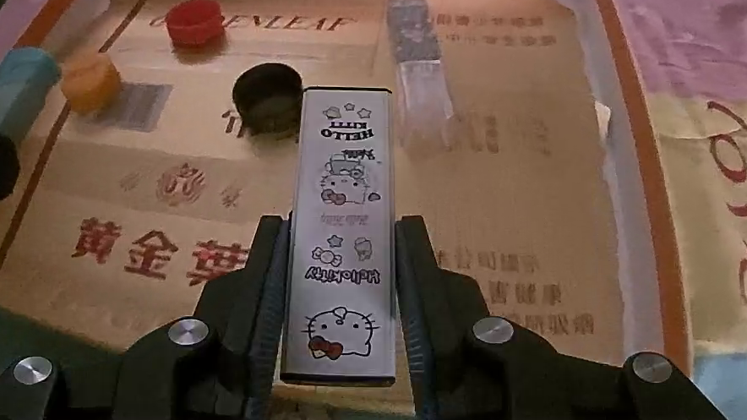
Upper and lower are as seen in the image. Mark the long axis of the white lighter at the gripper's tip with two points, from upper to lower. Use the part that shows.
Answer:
(345,88) and (338,383)
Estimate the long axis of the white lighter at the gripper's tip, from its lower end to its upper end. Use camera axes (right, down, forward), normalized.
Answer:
(-0.01, -0.91, 0.41)
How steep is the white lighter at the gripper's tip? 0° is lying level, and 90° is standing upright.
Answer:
6°
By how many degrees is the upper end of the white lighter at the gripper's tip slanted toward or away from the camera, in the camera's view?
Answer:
23° away
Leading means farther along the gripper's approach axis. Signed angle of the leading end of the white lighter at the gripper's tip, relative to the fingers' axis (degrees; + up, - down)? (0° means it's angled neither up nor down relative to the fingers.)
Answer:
38
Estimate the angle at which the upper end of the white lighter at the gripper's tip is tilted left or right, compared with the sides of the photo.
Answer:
1° right
